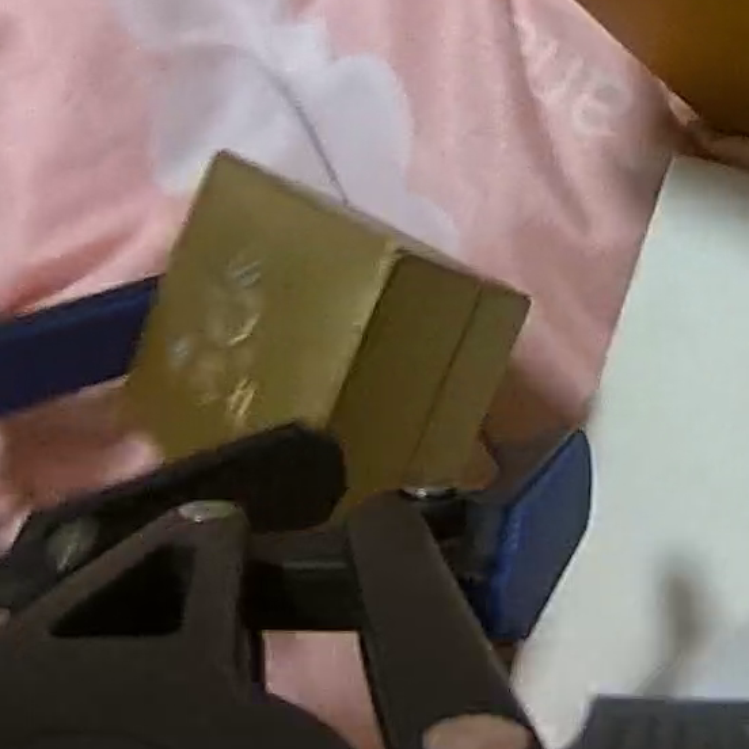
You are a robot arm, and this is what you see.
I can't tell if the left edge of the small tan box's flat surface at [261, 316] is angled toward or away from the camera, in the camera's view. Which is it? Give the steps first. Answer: Normal (right, down, forward): (-0.59, -0.12, -0.80)
Result: Away from the camera
